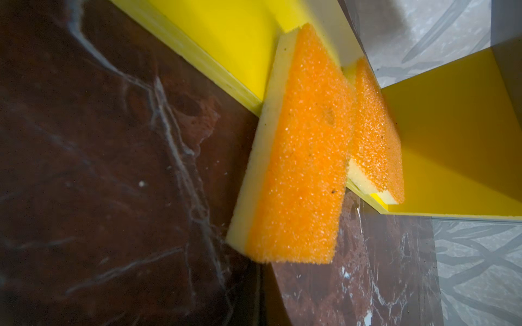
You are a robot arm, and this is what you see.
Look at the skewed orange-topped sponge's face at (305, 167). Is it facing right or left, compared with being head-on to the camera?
right

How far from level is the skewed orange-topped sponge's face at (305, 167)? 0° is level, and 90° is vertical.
7 deg

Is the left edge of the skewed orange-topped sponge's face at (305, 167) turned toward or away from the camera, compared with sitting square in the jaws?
toward

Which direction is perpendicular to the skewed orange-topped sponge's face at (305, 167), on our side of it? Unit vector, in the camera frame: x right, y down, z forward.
x=0.62, y=-0.05, z=-0.78

